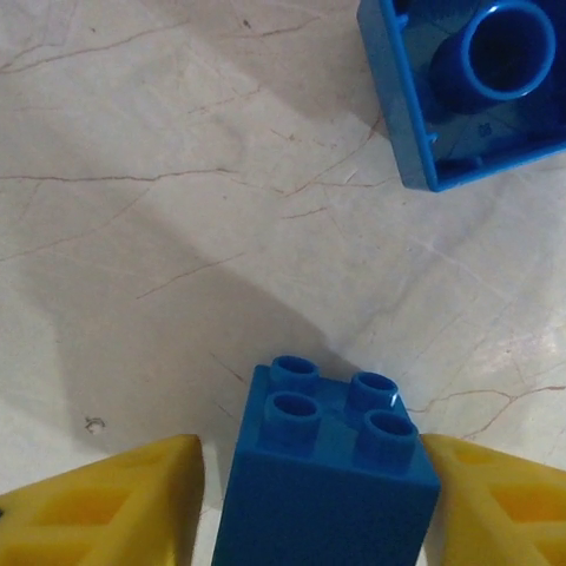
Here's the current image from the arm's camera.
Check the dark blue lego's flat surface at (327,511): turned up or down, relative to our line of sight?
down

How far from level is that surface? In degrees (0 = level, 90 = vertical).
1°

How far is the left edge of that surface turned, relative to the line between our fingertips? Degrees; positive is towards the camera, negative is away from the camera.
1

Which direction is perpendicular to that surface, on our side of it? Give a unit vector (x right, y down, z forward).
(-0.03, 0.23, -0.97)

